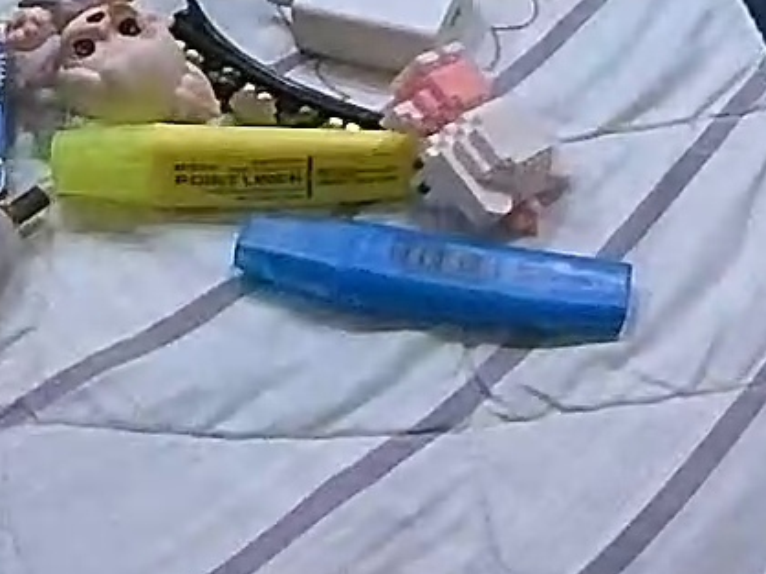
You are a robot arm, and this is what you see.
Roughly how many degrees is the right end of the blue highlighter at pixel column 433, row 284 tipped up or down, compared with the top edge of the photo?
down by 9 degrees
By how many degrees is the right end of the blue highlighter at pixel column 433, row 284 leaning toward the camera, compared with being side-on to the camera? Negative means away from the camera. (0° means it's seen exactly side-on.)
5
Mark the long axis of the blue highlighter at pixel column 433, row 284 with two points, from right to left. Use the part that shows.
column 635, row 307 and column 234, row 244
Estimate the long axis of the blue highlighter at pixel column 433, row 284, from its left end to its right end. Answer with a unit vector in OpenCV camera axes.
x=0.97, y=0.21, z=-0.12
